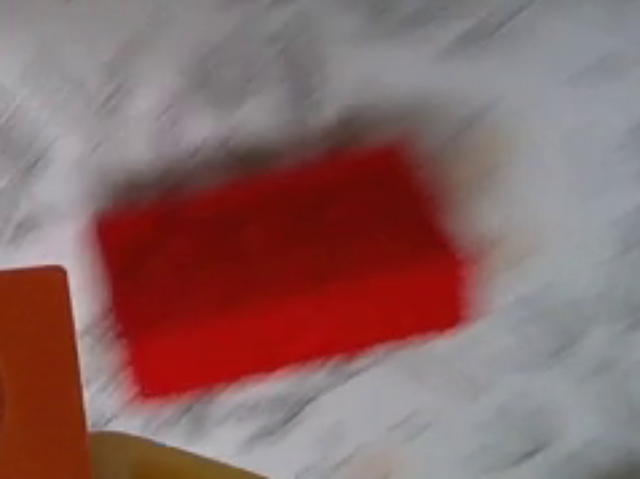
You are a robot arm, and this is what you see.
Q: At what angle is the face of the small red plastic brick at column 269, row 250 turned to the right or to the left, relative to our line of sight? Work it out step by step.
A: Normal (right, down, forward): (-0.08, -0.66, -0.74)
Result: to the left by 8°
